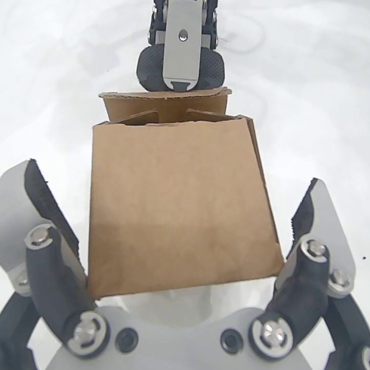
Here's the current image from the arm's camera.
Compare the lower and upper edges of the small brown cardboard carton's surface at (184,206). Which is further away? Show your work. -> Normal (right, down, forward): [0.06, -0.39, -0.92]
Result: upper
